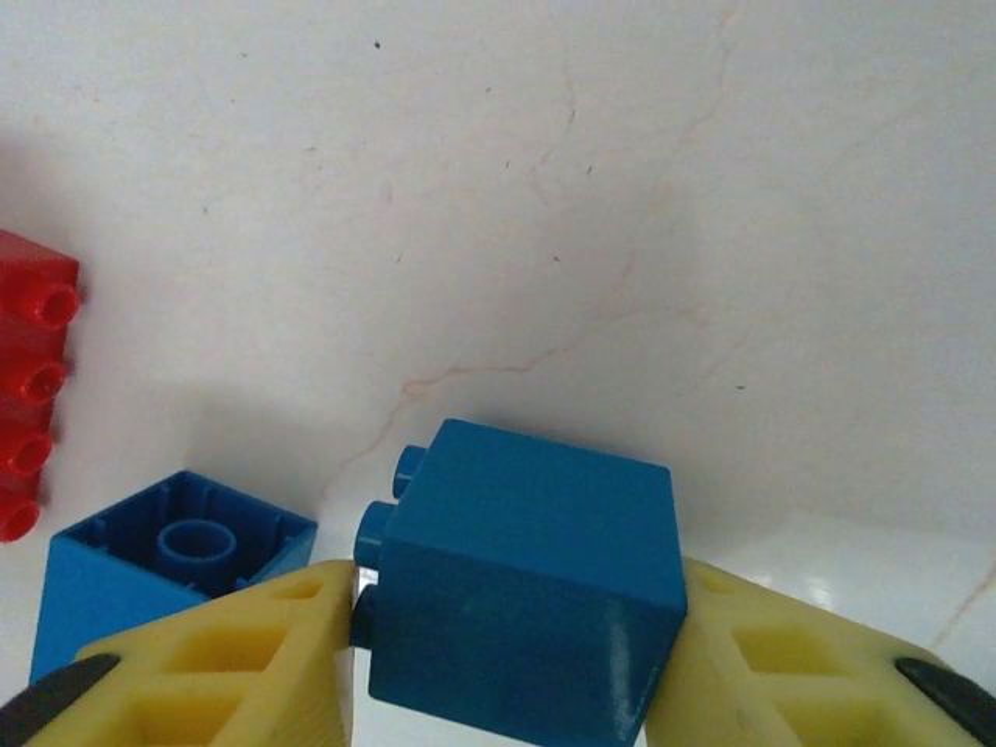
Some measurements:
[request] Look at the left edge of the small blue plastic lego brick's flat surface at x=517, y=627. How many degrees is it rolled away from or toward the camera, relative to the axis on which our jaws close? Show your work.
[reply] Normal (right, down, forward): [-0.13, 0.31, -0.94]
Line between the fingertips: [1.00, 0.01, 0.00]
Result: Away by 7 deg
